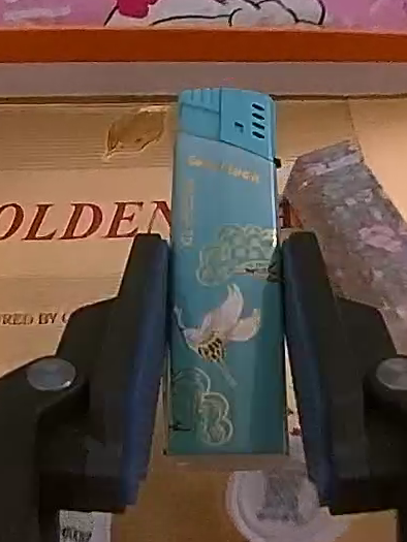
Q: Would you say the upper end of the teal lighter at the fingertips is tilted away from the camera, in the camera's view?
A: Yes.
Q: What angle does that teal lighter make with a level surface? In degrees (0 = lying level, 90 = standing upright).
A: 0 degrees.
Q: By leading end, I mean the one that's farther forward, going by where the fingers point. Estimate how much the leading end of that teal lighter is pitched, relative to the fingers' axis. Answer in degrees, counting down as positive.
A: -37
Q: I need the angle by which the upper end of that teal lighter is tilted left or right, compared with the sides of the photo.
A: Left by 1 degree.
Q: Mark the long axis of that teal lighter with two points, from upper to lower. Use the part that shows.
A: <224, 89> and <229, 456>
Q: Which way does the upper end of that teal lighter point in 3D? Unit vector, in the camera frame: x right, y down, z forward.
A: [0.01, -0.93, 0.36]
